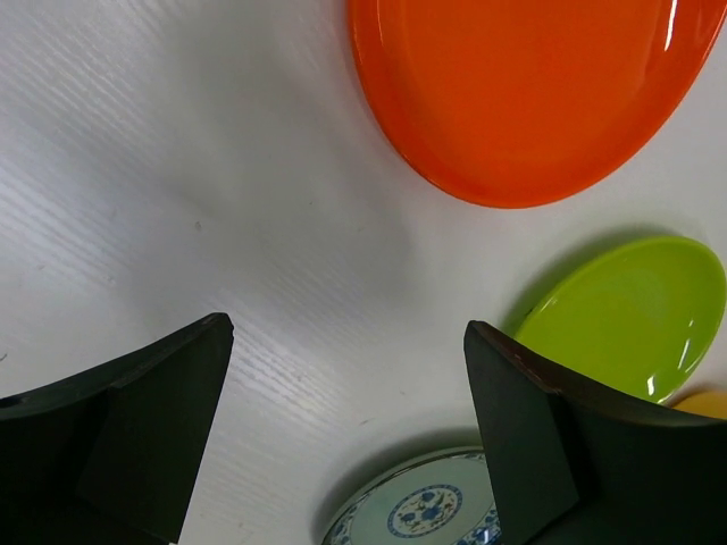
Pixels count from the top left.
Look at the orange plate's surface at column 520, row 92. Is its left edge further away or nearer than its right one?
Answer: nearer
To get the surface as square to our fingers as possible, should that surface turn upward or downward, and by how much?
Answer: turn it downward by 24 deg
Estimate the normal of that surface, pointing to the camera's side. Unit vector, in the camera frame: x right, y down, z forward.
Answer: [0.27, 0.42, -0.87]
